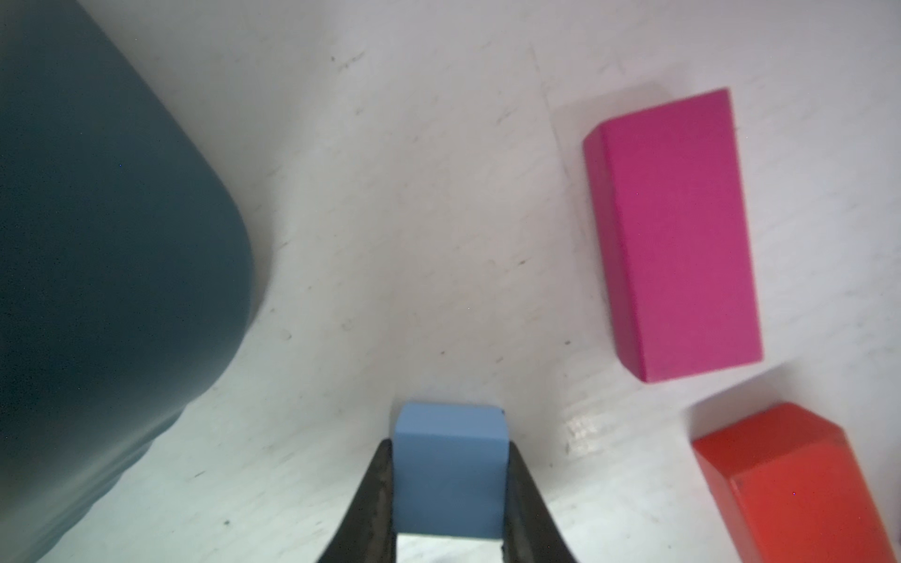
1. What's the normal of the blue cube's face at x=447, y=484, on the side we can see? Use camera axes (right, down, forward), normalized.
x=-0.06, y=0.07, z=-1.00
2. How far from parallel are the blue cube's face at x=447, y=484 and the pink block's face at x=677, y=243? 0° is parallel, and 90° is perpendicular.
5°
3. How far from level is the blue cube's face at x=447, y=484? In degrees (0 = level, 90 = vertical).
5°
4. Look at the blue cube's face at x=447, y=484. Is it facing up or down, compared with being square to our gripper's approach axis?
up
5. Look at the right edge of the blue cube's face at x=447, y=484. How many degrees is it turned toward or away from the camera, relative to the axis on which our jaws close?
toward the camera by 3°
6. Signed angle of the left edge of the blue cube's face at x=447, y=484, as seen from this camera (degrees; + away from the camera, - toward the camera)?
5
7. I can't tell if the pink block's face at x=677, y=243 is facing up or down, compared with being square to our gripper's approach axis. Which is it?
up
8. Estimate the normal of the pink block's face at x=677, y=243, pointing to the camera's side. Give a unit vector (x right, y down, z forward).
x=-0.09, y=0.14, z=-0.99
